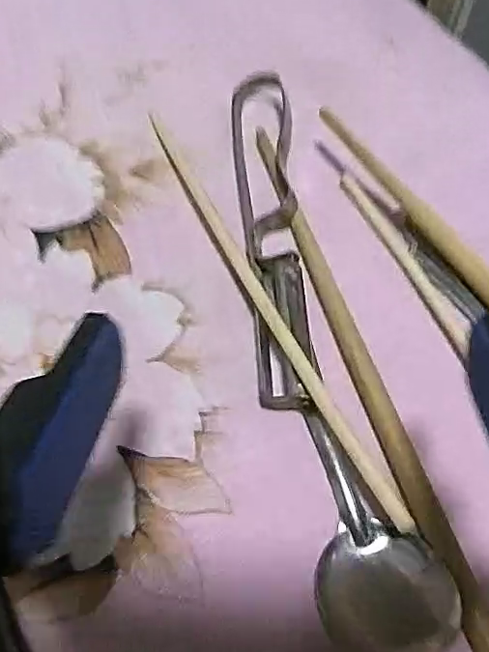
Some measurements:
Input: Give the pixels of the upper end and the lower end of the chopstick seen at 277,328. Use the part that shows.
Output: 151,116 and 411,532
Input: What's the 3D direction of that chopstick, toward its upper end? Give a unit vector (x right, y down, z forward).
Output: [-0.45, -0.78, 0.45]
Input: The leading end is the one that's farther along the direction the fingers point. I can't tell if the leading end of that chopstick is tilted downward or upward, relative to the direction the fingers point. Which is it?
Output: up
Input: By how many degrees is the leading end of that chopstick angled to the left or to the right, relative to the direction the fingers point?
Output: 33 deg left
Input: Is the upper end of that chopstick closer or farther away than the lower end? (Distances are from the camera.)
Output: farther away
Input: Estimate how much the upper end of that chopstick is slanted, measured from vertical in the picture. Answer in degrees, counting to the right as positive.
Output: -32
